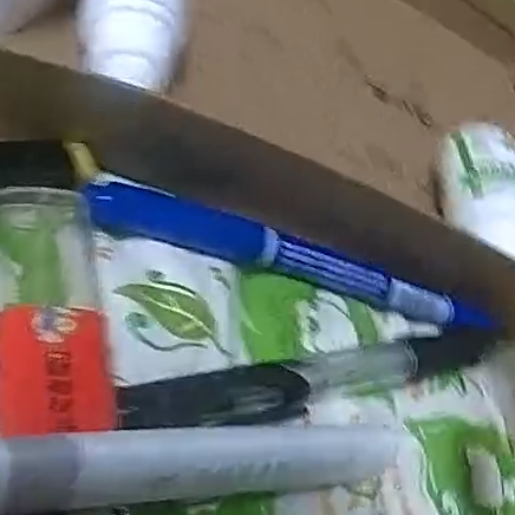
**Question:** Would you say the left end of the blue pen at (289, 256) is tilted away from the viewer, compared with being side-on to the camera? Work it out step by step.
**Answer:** Ends: left (80, 196); right (491, 335)
Axis, right to left (right, down, forward): [-0.88, -0.26, -0.40]
Result: no

